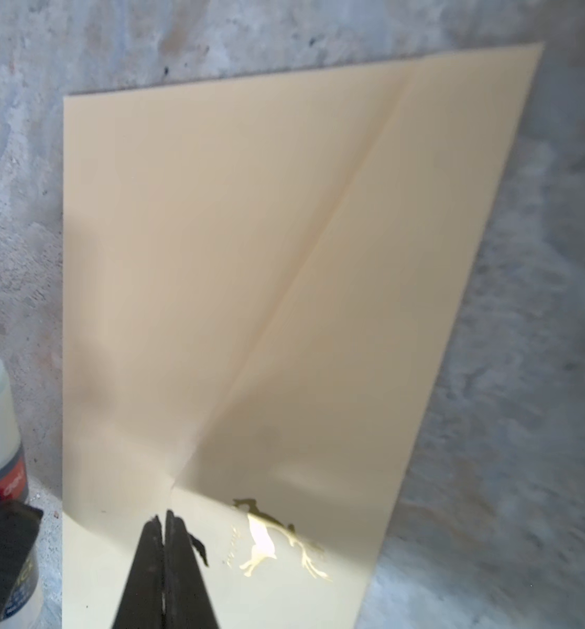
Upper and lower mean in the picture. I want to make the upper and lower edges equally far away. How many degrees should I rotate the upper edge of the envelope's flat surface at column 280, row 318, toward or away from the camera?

Turn it away from the camera by 10 degrees

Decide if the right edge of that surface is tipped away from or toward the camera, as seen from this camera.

Toward

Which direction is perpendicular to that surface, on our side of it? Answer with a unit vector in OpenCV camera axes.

[-0.20, 0.15, -0.97]

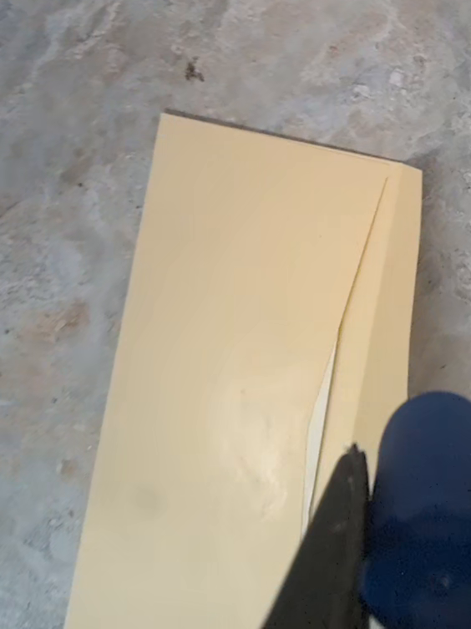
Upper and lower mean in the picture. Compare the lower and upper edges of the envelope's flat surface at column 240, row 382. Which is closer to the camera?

Upper

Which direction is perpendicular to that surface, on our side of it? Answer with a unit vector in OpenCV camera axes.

[-0.41, 0.19, -0.89]

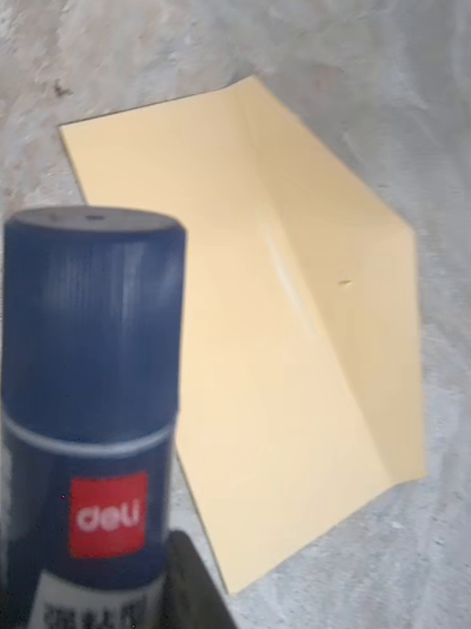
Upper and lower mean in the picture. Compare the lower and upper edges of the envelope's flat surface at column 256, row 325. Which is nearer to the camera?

Lower

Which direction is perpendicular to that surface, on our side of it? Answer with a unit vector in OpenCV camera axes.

[0.56, -0.17, -0.81]

